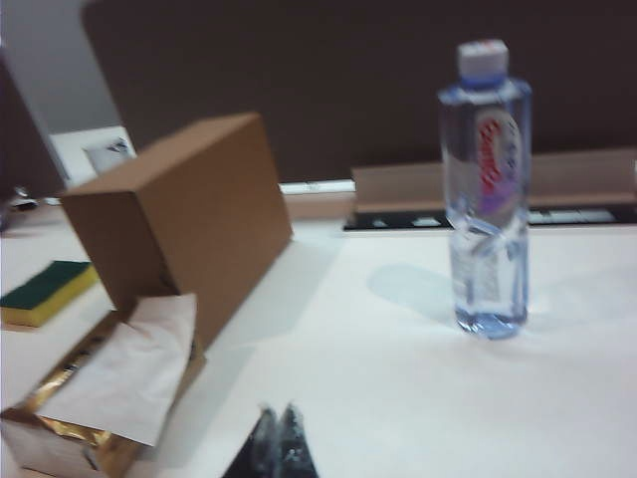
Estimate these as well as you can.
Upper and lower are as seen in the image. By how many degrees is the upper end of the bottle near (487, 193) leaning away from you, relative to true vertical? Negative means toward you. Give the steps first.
Ends: upper (480, 40); lower (494, 338)
Axis, lower to upper (right, down, forward): x=-0.21, y=-0.87, z=-0.45
Up: x=-0.18, y=-0.87, z=-0.46
Result: 0
